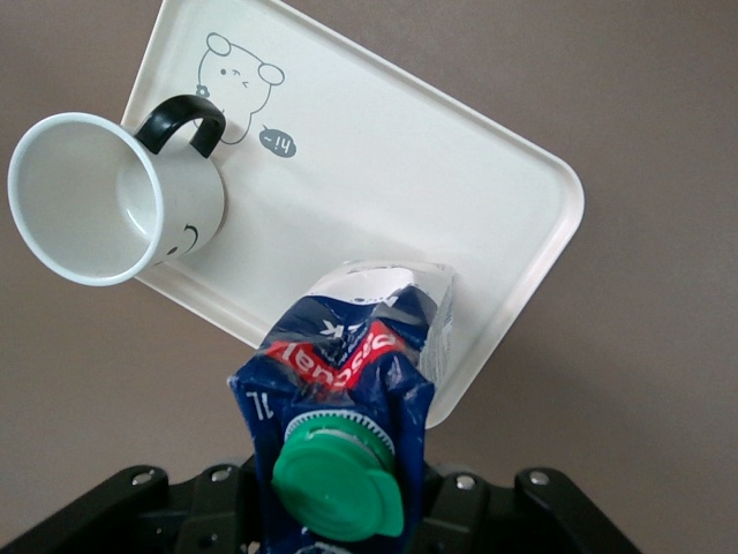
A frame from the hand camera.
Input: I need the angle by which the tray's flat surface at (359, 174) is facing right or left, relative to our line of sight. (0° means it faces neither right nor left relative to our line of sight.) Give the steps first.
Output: Normal (right, down, forward): (-0.16, 0.23, -0.96)
Result: 10 deg left
